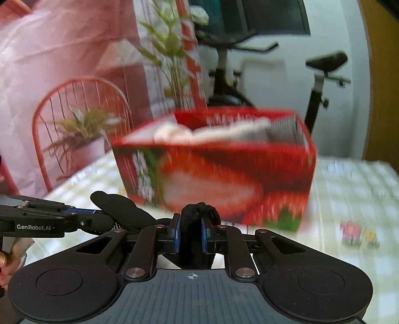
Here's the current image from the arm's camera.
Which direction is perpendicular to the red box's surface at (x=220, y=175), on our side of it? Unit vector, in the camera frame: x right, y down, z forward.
(-0.38, 0.44, -0.82)
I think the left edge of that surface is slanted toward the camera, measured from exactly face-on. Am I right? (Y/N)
N
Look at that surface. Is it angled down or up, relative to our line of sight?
down
